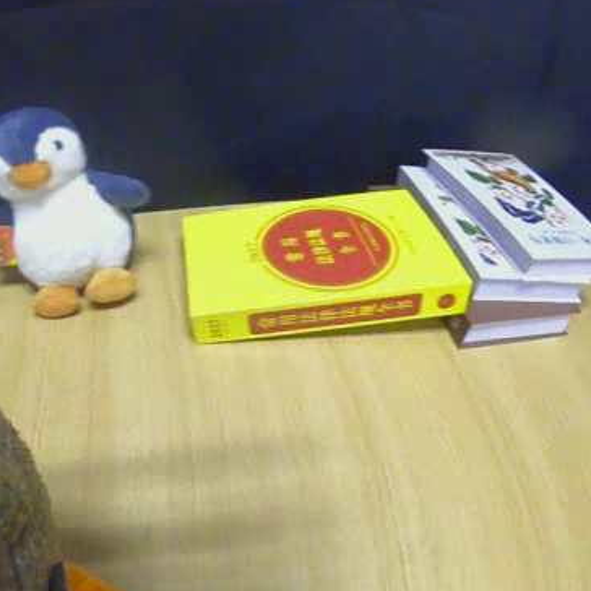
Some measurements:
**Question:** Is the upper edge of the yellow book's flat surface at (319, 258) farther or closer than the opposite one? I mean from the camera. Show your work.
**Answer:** Normal (right, down, forward): (-0.02, -0.72, -0.69)
Result: farther

